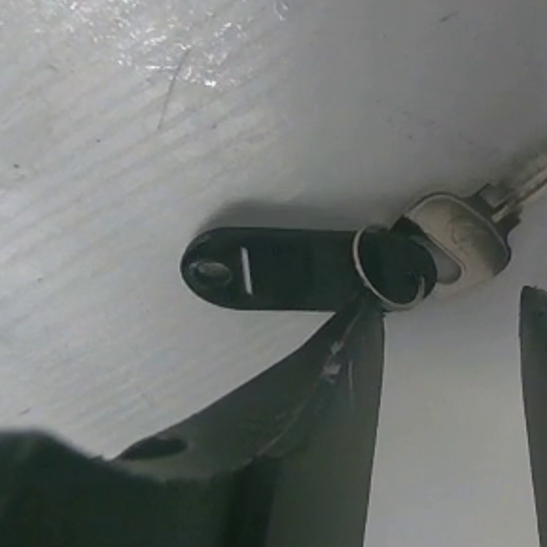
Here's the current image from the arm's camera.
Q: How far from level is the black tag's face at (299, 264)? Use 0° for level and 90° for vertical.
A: 4°
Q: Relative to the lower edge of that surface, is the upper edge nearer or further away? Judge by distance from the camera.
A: nearer
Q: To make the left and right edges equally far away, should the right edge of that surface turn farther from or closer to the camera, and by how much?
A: turn it farther from the camera by 8°
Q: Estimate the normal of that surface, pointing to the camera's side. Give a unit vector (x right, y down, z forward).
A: [-0.15, 0.48, -0.86]
